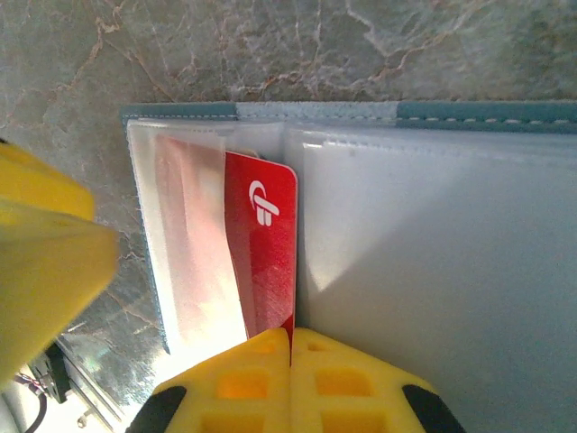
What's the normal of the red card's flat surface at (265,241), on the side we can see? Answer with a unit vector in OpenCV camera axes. x=-0.63, y=0.29, z=-0.72
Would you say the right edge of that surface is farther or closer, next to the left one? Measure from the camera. closer
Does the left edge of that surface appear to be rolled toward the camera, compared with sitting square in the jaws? no
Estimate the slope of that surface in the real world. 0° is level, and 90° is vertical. 2°
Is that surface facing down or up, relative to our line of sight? down
